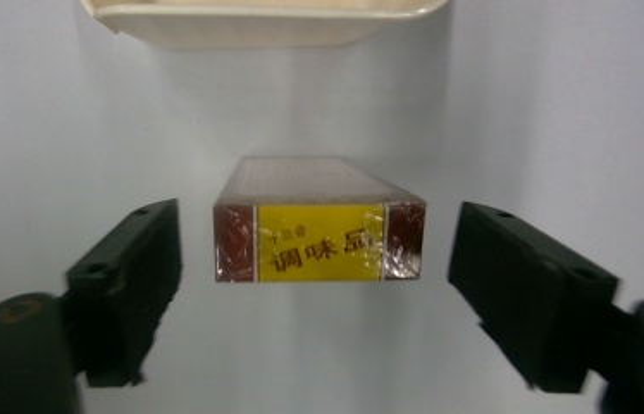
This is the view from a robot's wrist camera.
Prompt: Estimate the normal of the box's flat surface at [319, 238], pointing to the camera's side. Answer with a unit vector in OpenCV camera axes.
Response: [0.15, 0.23, -0.96]

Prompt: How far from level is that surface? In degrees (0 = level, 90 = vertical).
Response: 1°.

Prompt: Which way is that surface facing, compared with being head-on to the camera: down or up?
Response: Down.

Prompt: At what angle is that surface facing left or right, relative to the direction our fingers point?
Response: Right by 2°.

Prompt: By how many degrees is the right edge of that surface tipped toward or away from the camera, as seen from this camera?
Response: Away from the camera by 9°.

